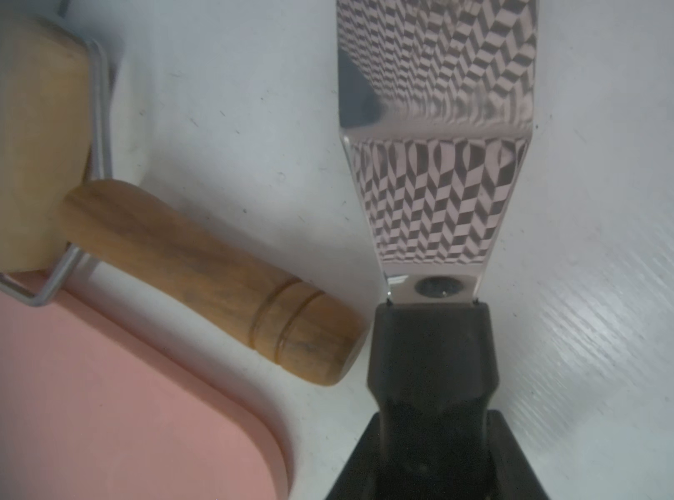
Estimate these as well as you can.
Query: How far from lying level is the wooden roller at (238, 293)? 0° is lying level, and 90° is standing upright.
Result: 4°.
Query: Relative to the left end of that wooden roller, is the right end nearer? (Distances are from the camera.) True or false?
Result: True.
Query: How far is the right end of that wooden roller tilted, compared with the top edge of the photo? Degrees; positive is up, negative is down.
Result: -31
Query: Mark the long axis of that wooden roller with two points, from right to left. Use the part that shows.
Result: (352, 362) and (69, 192)
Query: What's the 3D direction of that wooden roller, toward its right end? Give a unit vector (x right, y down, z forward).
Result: x=0.83, y=0.47, z=-0.29
